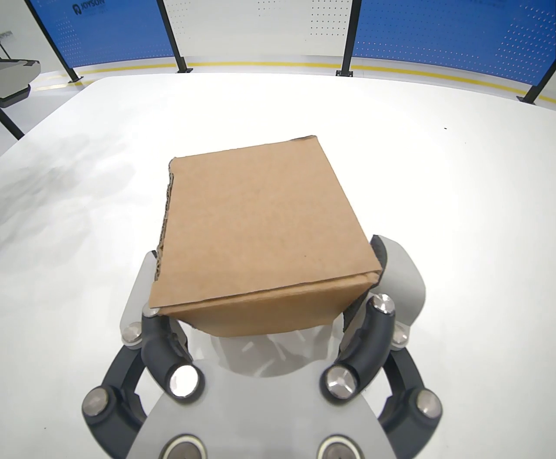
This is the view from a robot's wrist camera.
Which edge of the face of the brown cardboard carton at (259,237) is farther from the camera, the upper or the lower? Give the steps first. Normal (right, down, forward): (-0.02, -0.52, -0.85)
Result: upper
